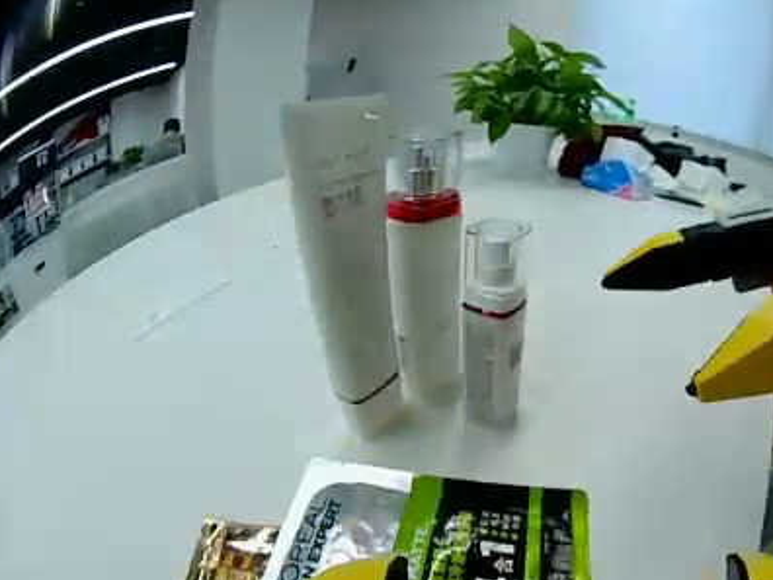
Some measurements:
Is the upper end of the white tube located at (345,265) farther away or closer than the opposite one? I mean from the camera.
closer

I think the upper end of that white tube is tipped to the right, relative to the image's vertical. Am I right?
no

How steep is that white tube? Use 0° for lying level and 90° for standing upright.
88°

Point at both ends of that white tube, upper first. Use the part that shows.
(332,96) and (382,433)

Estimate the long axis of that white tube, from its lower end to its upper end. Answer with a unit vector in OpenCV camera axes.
[-0.13, -0.89, -0.43]

